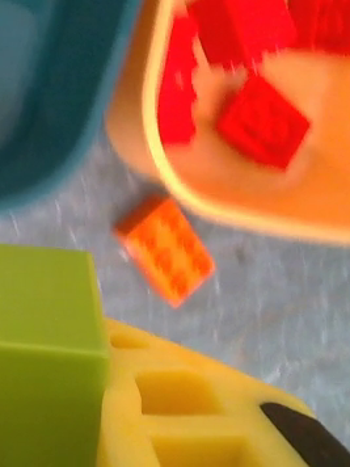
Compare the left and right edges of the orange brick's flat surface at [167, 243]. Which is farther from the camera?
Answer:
the right edge
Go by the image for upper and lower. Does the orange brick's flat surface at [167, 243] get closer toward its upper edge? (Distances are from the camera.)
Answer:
yes
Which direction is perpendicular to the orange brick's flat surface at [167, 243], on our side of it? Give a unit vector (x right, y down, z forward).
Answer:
(0.53, 0.21, -0.82)
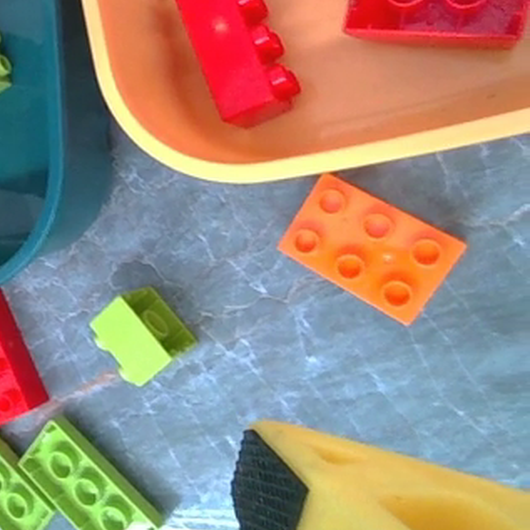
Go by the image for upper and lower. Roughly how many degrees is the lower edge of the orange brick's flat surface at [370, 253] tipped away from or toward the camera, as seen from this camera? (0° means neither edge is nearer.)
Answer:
away from the camera by 5°
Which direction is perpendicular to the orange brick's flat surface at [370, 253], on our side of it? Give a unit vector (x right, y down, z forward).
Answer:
(-0.25, 0.10, -0.96)
